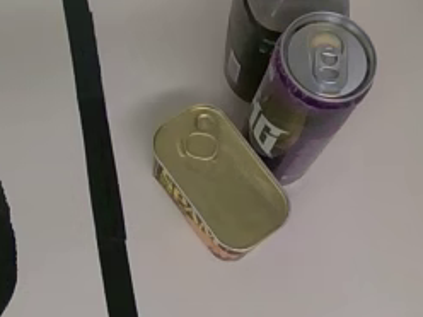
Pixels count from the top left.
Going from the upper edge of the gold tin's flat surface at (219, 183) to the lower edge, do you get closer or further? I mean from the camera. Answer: closer
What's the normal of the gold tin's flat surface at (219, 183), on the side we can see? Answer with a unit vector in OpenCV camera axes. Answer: x=0.08, y=-0.33, z=-0.94
